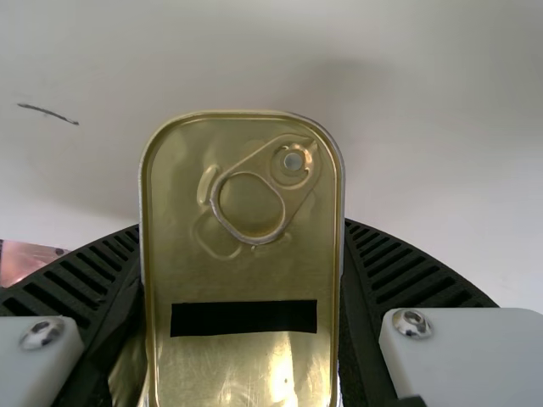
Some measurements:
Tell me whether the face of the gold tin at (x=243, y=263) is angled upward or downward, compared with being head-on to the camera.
down
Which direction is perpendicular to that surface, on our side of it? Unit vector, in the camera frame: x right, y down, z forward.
(0.06, 0.07, -1.00)
